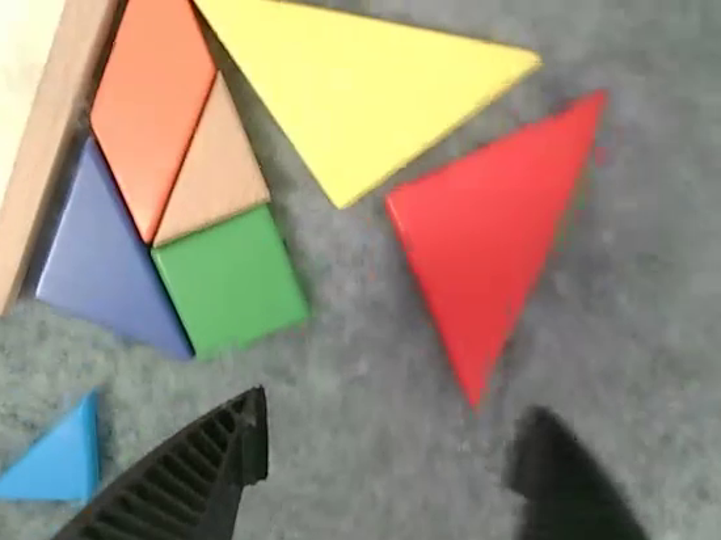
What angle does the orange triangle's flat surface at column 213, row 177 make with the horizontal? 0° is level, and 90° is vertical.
8 deg
